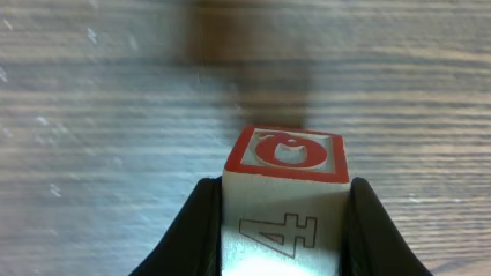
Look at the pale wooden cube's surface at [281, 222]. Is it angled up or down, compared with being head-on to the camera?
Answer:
down
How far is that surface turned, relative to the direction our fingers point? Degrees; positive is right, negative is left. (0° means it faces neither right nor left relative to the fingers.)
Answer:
-2
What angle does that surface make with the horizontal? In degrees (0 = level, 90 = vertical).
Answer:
12°
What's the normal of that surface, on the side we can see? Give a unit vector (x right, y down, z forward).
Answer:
[-0.10, 0.30, -0.95]
